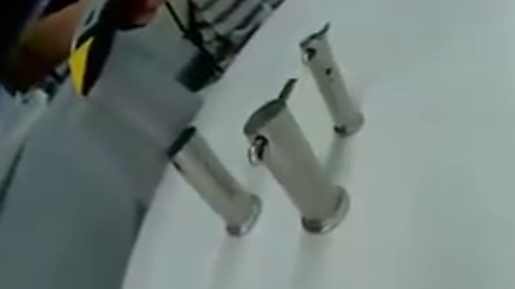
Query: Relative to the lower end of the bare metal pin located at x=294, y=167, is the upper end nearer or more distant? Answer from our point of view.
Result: nearer
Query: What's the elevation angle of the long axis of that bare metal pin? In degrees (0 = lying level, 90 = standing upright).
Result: 88 degrees
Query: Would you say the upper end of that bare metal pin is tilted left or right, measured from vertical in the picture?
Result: left
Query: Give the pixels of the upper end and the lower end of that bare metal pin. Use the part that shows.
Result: x=256, y=106 and x=336, y=226
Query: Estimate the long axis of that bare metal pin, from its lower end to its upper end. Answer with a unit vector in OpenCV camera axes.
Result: x=-0.54, y=-0.69, z=-0.49
